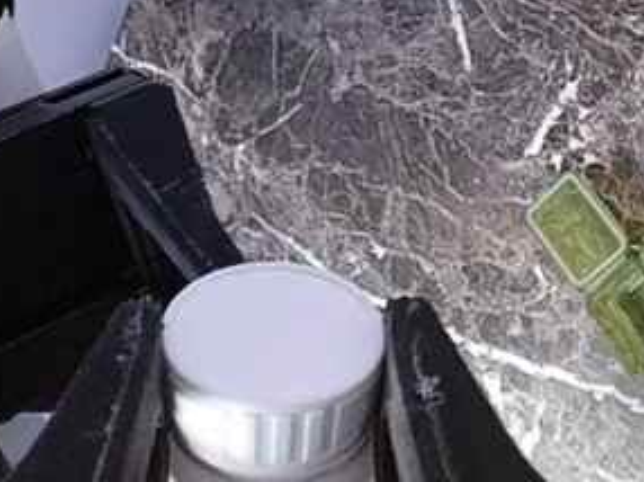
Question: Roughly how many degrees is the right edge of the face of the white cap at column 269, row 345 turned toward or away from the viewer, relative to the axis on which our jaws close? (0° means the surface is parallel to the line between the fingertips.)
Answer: 0°

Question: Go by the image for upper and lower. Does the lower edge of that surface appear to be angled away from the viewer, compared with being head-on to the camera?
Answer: no

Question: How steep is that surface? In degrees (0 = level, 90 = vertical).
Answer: 65°

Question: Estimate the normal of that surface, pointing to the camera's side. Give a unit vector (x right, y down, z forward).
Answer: x=0.02, y=-0.81, z=-0.59

